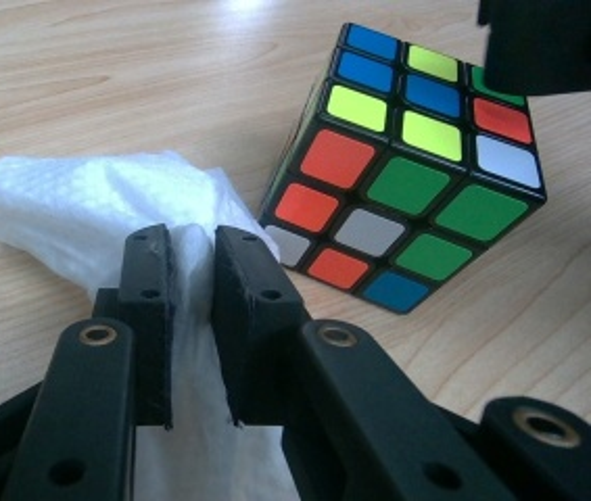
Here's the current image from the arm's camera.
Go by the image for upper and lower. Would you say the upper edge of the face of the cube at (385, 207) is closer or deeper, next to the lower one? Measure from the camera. Closer
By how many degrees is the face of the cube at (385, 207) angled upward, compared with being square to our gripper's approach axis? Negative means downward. -33
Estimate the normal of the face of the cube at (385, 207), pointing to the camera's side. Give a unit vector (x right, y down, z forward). x=-0.18, y=0.71, z=-0.68
